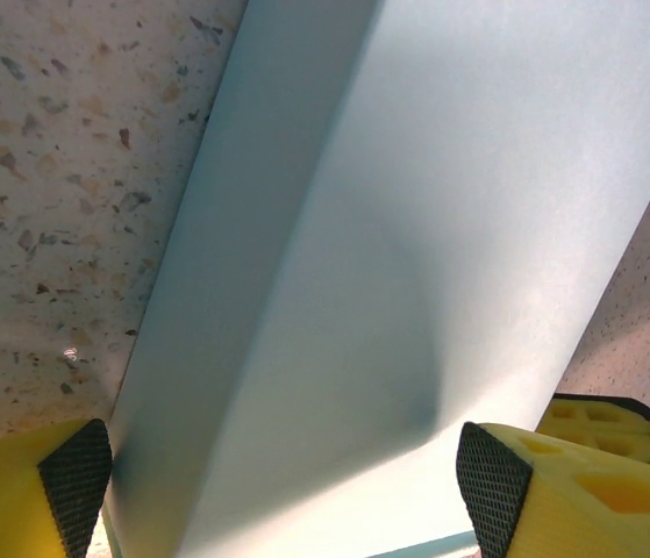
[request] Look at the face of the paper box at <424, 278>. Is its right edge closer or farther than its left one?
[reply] farther
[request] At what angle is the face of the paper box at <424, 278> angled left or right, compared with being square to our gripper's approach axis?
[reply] 29 deg right
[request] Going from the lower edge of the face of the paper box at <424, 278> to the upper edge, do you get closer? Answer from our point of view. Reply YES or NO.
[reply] YES
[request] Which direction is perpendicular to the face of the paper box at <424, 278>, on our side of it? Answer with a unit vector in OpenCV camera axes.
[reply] [0.55, 0.32, -0.77]
